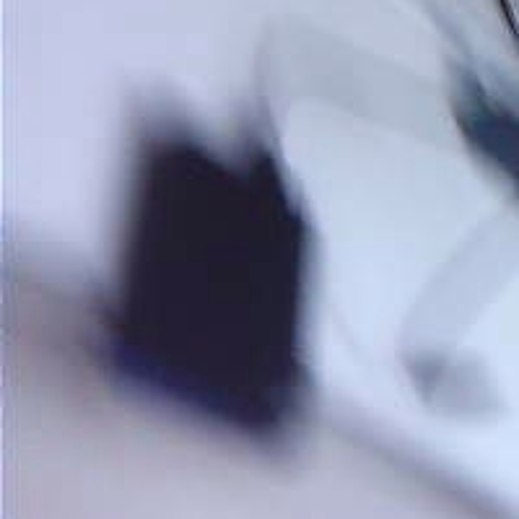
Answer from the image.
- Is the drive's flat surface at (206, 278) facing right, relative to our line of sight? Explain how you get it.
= Normal (right, down, forward): (0.68, -0.52, -0.52)
Result: yes
